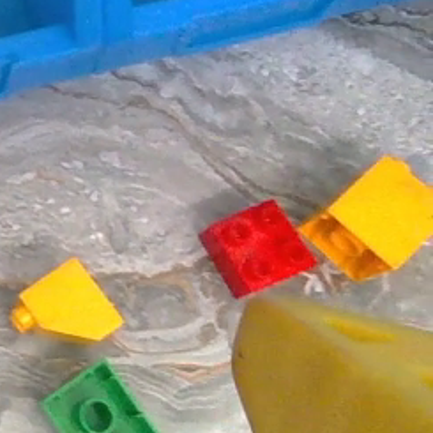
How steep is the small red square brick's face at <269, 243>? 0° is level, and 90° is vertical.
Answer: 2 degrees.
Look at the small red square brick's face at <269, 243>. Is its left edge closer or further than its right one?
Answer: Closer.
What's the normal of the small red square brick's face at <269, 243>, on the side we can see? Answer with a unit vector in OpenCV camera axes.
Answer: x=0.28, y=-0.23, z=-0.93
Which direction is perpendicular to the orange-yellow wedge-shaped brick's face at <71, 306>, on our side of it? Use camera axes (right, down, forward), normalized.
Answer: x=0.27, y=-0.24, z=-0.93
